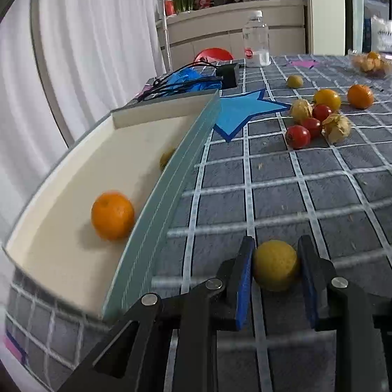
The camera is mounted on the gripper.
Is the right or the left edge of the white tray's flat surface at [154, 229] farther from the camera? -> the right edge
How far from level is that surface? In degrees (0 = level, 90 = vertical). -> 85 degrees
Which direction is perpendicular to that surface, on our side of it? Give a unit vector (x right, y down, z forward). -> x=0.94, y=0.03, z=-0.35
